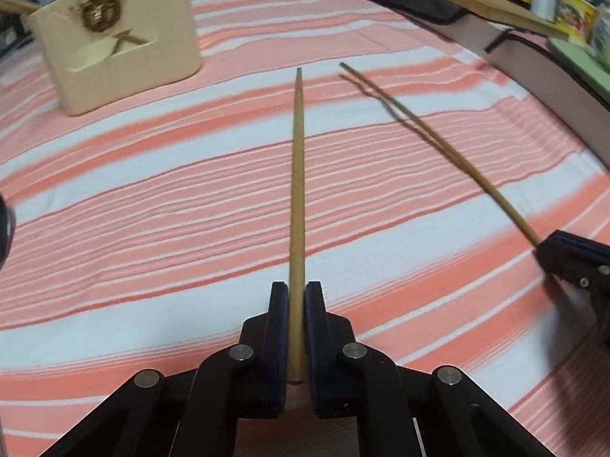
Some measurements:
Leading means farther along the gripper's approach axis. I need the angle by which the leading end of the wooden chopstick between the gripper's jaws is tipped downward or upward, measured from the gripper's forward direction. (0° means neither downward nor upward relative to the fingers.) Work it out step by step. Ends: upper (298, 67); lower (295, 383)
Axis, lower to upper (right, down, forward): (-0.01, -0.80, 0.59)
Fingers: (-0.05, -0.31, 0.95)
Result: up by 35°
